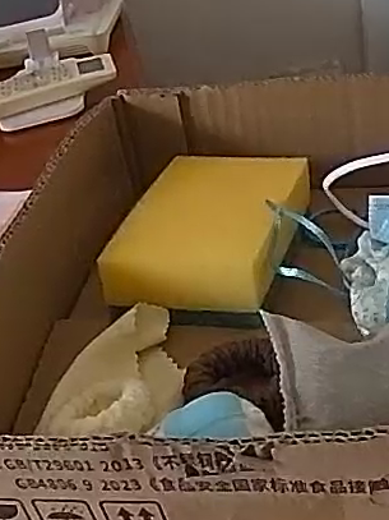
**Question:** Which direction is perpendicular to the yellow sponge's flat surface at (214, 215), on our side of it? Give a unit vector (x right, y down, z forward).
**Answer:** x=-0.15, y=-0.84, z=-0.52

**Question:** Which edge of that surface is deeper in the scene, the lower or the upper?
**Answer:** Upper

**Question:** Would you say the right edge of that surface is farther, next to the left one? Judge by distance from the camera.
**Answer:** No

